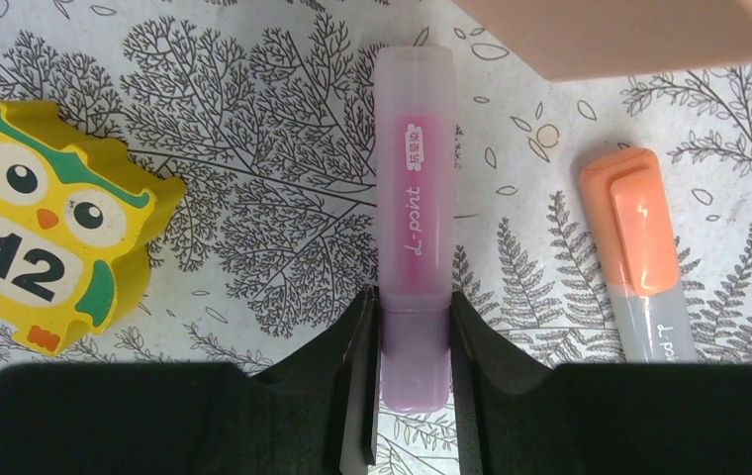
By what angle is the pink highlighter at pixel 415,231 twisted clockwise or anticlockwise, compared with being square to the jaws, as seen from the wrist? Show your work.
Ends: upper 414,47; lower 415,412
Axis, lower to upper (right, down, forward): x=-0.02, y=-0.97, z=-0.26
Fingers: x=0.07, y=-0.76, z=0.65
Result: 0 deg
